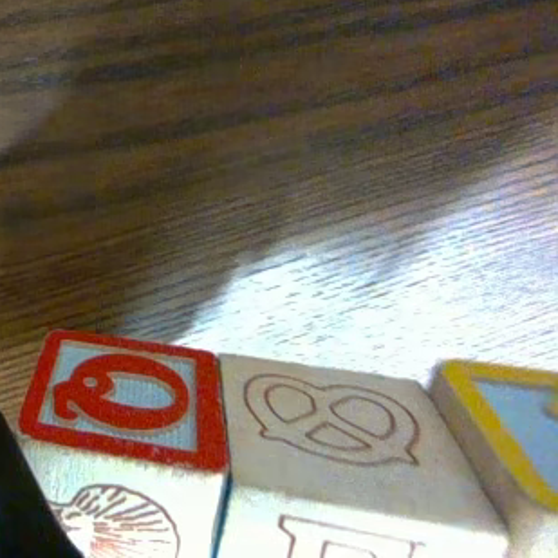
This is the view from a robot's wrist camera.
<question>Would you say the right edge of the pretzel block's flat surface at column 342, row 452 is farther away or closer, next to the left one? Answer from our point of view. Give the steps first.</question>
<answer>Normal (right, down, forward): [0.32, -0.81, -0.49]
Result: Farther away</answer>
